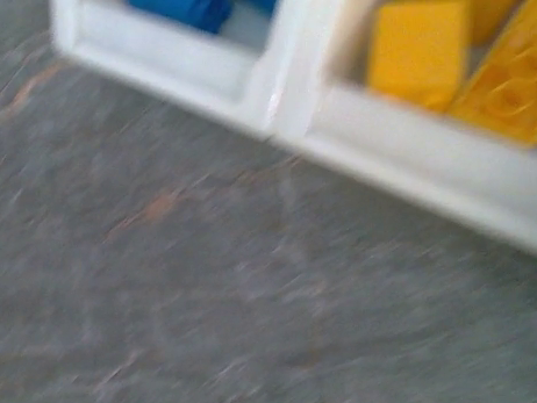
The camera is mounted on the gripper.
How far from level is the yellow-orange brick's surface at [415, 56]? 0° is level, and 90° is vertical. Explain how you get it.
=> Normal (right, down, forward): [-0.02, -0.33, -0.95]
Up: [-0.05, -0.37, -0.93]
Result: 3 degrees
